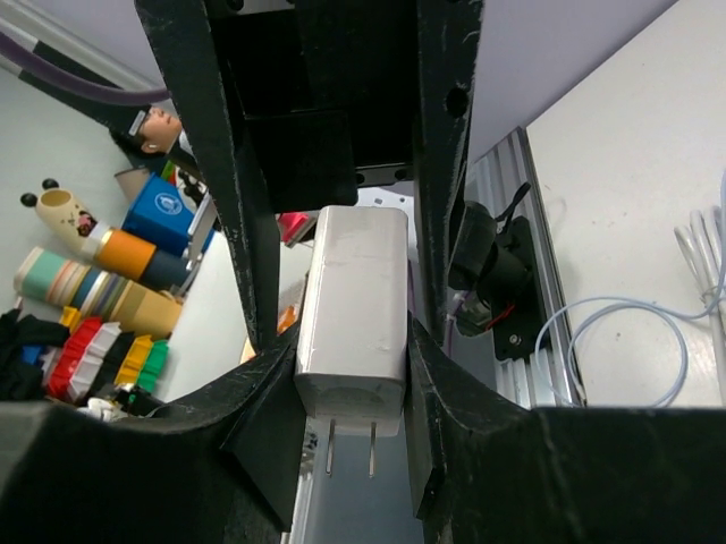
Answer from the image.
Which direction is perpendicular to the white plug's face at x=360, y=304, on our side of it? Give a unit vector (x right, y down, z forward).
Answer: x=-0.04, y=-0.57, z=-0.82
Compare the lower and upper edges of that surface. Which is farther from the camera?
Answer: Upper.
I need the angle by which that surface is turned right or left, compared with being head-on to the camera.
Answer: Left by 3°.
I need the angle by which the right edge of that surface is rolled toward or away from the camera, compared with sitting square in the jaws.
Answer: Toward by 1°.
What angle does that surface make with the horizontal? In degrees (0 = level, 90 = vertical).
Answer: 51°.
